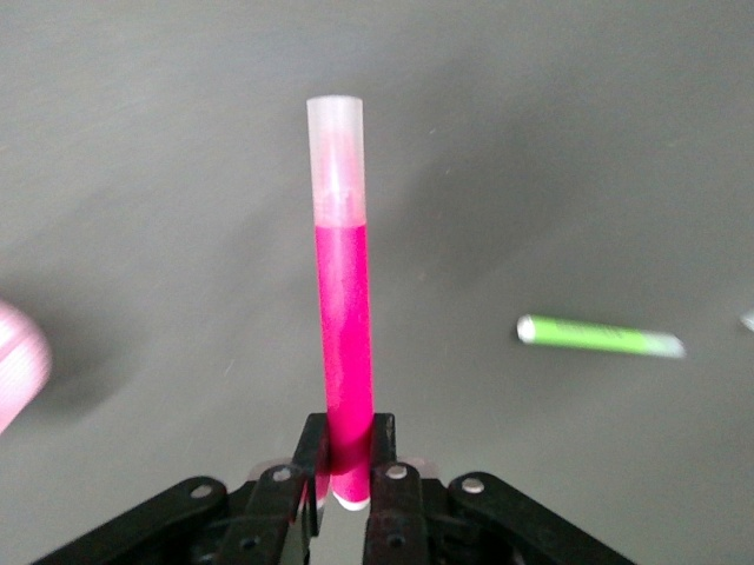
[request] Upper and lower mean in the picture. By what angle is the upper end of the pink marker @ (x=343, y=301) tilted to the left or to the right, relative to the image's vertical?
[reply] 3 degrees left.
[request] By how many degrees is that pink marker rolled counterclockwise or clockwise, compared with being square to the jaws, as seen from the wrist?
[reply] 1 degree CCW.
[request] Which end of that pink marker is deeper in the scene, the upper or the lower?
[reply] Lower.
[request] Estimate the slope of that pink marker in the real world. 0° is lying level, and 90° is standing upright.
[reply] 10 degrees.
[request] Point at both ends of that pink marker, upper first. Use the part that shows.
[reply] (x=331, y=96) and (x=356, y=509)
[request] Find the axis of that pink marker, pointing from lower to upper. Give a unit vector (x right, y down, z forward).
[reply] x=-0.04, y=-0.97, z=-0.22
